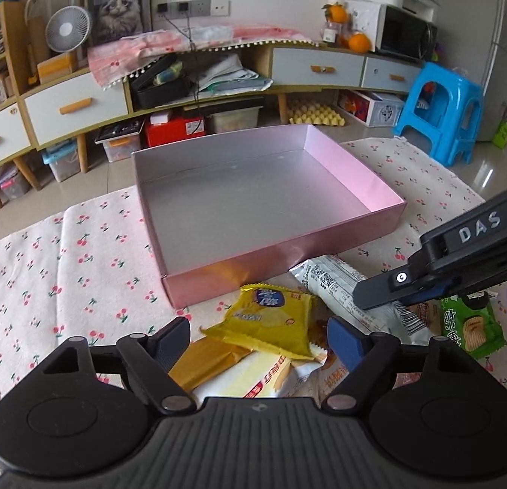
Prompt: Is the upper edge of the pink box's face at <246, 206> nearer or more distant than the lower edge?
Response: more distant

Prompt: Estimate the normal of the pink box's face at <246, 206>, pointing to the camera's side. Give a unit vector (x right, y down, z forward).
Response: [0.06, -0.66, -0.75]

